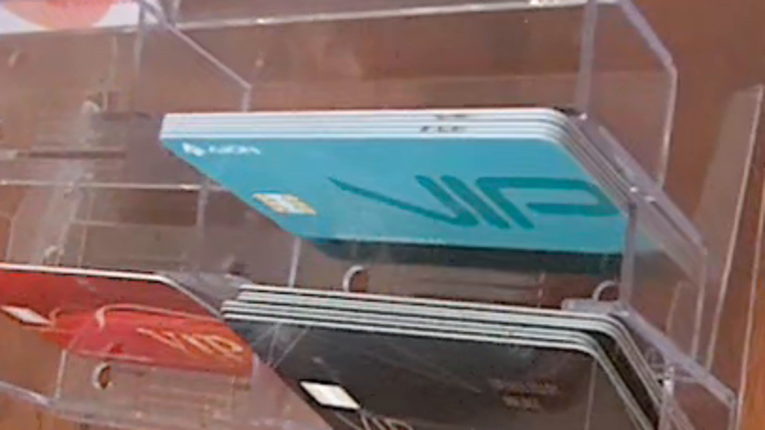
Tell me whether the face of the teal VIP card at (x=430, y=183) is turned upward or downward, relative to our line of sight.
down

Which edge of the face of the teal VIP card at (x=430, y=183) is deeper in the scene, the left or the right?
left

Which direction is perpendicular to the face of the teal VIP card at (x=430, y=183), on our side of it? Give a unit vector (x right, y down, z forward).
(-0.31, 0.88, -0.34)

